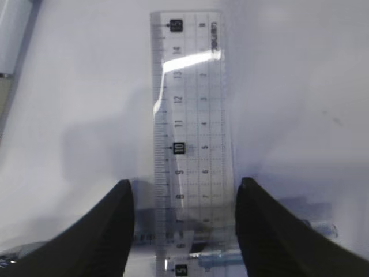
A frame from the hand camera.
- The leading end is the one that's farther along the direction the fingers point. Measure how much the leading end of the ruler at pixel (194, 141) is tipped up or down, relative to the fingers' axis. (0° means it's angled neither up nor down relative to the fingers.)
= Up by 70°
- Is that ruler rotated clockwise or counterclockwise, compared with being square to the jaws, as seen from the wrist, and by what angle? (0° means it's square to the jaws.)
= Counterclockwise by 2°
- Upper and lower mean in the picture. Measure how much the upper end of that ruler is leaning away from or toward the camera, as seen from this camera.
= Toward by 8°
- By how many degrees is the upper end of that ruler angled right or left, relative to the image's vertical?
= Left by 2°
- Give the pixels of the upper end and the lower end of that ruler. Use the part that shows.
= (190, 11) and (198, 276)
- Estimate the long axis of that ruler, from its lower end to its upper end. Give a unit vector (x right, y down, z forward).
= x=-0.04, y=-0.99, z=-0.11
